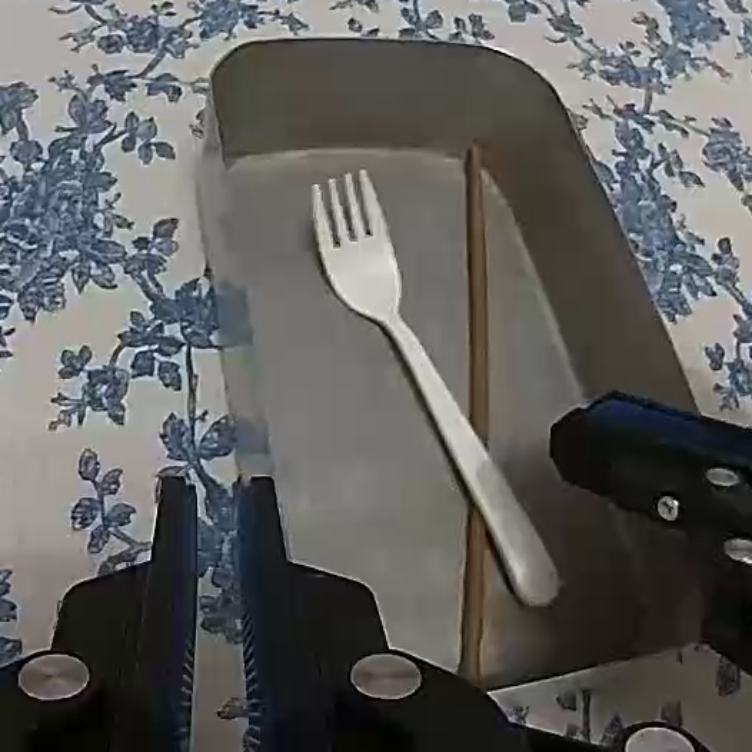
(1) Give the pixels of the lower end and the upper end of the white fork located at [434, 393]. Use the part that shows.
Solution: [548, 604] and [314, 185]
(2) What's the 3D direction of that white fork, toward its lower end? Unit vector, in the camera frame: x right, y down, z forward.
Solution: [0.44, 0.82, -0.36]
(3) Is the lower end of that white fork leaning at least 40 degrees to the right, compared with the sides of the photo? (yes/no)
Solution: No.
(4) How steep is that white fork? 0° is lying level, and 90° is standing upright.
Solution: 0 degrees.
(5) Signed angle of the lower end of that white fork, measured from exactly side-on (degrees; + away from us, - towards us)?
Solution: -20
